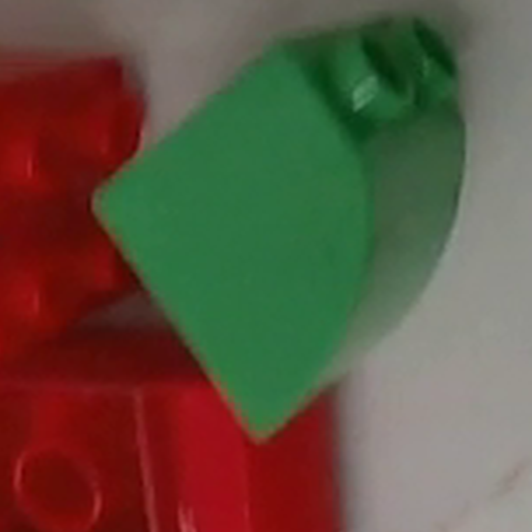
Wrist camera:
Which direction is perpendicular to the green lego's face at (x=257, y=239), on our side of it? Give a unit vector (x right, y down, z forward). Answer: [-0.37, 0.22, -0.90]
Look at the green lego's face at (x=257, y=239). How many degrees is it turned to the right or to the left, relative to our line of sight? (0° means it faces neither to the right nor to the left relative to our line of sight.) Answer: To the left by 23°.
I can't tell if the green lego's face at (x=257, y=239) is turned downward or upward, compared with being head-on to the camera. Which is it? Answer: Downward.
